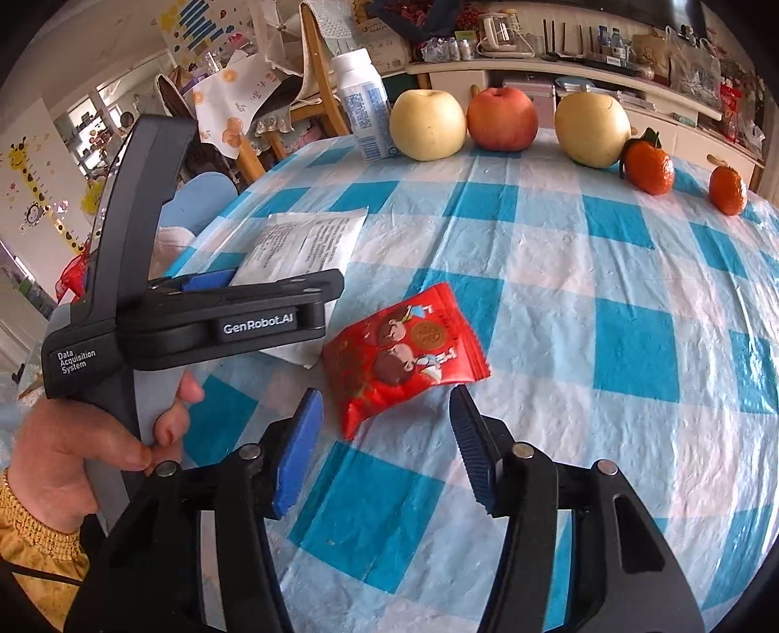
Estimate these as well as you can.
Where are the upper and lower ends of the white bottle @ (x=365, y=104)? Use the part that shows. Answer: (x=349, y=52) and (x=381, y=158)
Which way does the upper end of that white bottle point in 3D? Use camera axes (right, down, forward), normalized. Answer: x=-0.23, y=-0.64, z=-0.74
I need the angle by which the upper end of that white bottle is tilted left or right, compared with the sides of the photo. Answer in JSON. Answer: {"direction": "left", "degrees": 17}
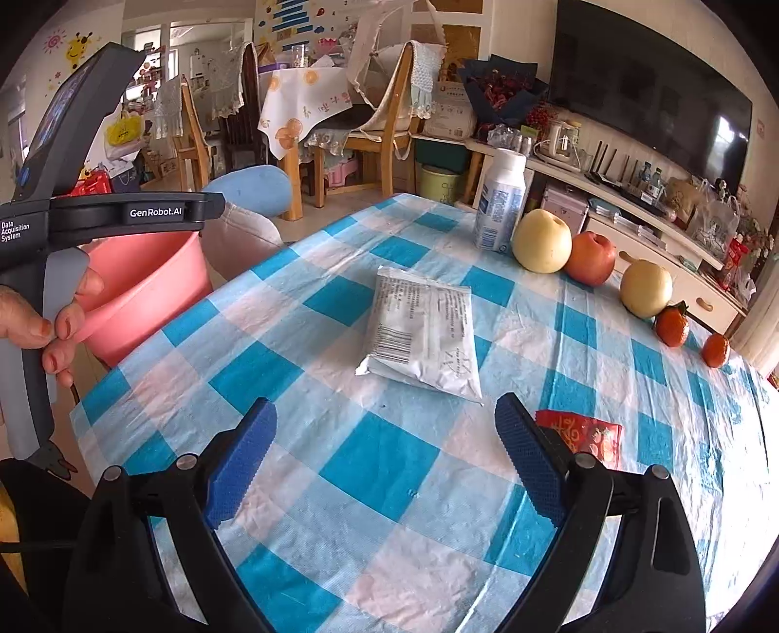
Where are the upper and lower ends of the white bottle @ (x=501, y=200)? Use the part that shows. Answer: (x=510, y=149) and (x=489, y=251)
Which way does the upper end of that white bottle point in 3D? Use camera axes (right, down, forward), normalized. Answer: x=0.07, y=-0.79, z=-0.61
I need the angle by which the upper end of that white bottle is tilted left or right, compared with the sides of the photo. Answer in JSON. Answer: {"direction": "right", "degrees": 12}
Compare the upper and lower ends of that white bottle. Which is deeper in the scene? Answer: Lower.
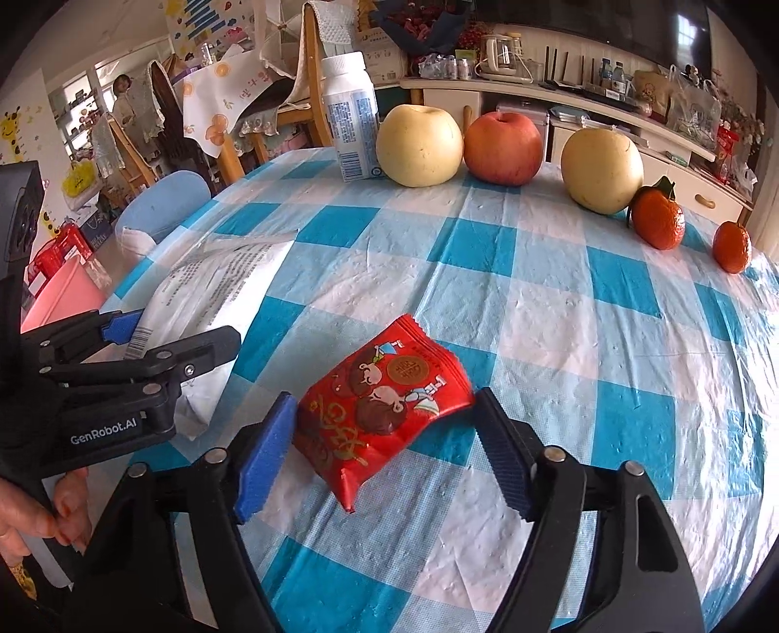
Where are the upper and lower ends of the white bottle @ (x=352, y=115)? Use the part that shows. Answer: (x=344, y=53) and (x=360, y=179)
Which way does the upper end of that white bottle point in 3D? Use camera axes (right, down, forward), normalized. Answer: x=-0.07, y=-0.68, z=-0.73
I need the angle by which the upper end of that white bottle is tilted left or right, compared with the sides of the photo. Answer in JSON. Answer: {"direction": "left", "degrees": 7}
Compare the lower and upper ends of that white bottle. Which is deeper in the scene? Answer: Lower.
